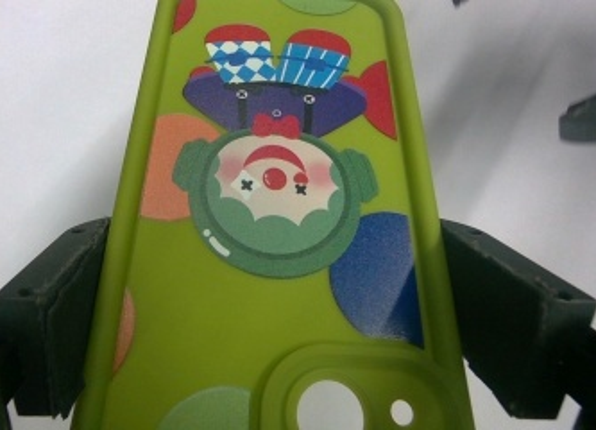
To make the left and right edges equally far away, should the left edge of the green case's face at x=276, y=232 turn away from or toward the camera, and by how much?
turn it away from the camera by 5 degrees
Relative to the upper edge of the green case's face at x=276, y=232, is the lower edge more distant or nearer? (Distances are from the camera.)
nearer
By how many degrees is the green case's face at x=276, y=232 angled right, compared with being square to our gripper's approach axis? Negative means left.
-1
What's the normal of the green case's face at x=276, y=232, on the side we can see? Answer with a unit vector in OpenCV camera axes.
(0.14, -0.39, -0.91)
